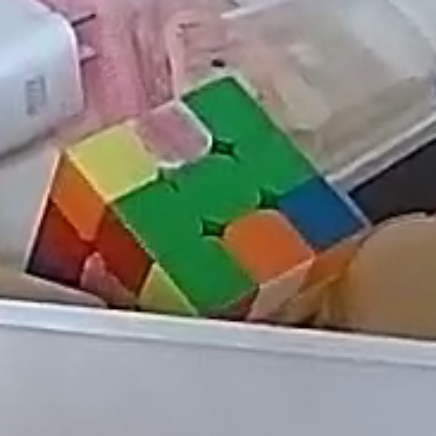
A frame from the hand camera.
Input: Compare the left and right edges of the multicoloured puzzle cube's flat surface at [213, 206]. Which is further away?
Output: the right edge
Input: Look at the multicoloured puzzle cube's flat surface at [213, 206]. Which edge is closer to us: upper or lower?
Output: the lower edge
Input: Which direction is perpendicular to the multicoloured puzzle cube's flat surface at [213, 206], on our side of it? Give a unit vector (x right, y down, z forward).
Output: (0.27, -0.59, -0.76)
